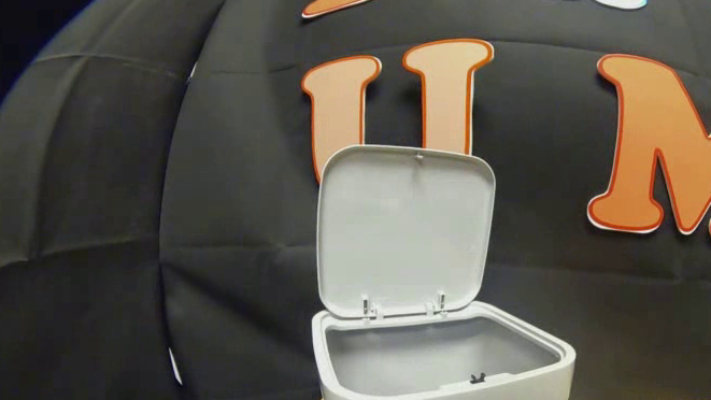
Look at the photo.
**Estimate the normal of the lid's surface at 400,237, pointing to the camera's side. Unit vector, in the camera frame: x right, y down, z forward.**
[0.18, 0.06, -0.98]

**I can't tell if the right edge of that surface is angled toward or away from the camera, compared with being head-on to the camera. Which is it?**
Away from the camera

